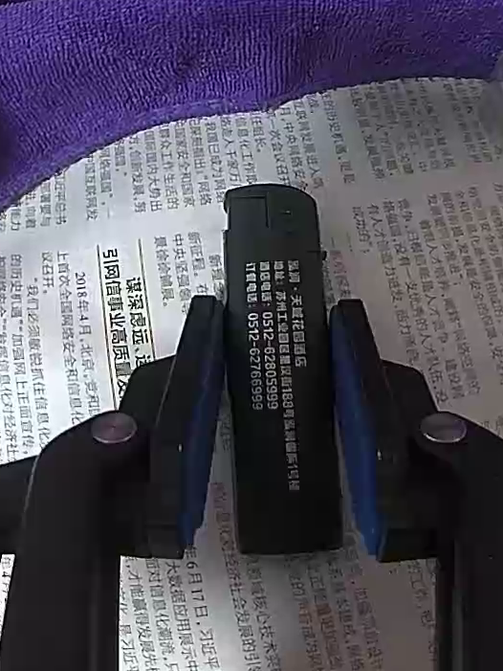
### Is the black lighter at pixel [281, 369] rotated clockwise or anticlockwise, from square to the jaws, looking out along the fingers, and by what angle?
5° anticlockwise

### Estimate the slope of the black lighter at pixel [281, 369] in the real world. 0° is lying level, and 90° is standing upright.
1°

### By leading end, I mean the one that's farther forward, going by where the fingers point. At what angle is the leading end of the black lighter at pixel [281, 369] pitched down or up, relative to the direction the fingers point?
46° up

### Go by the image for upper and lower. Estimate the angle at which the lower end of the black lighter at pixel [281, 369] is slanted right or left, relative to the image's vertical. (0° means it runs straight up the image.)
4° right

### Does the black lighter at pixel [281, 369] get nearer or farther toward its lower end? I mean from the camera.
nearer

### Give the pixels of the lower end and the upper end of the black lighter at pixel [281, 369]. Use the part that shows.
[293, 553] and [269, 184]

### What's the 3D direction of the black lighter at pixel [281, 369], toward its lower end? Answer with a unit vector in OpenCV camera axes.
x=0.05, y=0.98, z=-0.21

